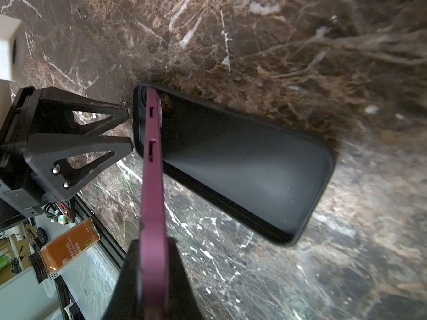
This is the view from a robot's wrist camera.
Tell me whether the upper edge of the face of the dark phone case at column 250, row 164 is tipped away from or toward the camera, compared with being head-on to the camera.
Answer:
Toward
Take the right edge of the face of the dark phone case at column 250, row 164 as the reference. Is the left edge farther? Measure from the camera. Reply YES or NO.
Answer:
YES
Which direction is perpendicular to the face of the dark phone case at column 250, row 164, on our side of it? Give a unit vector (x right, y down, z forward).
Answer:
(-0.49, 0.40, -0.77)
